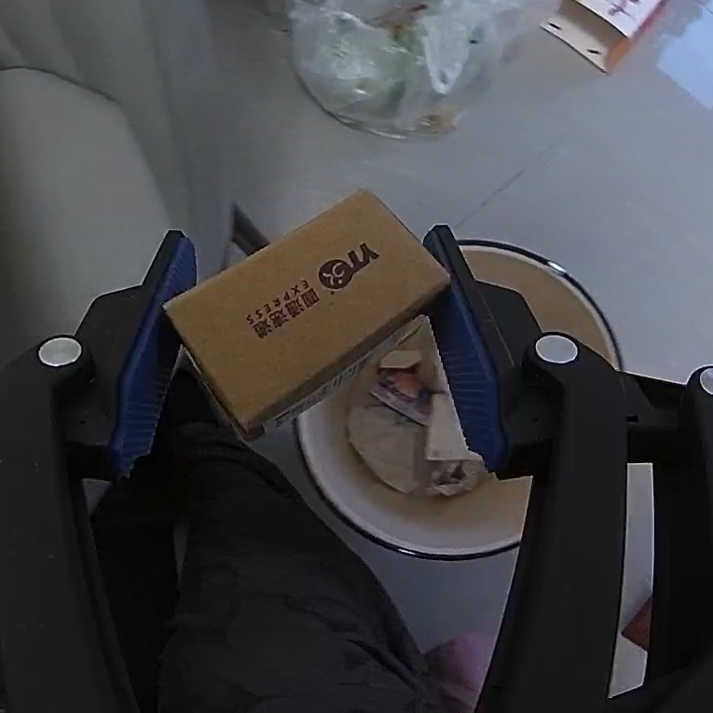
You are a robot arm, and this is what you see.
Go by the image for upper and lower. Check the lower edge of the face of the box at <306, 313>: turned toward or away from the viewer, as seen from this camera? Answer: Toward.
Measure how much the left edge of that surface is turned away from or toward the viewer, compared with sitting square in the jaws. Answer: 2° toward.
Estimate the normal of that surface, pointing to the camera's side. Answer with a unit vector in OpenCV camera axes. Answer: x=0.14, y=-0.19, z=-0.97
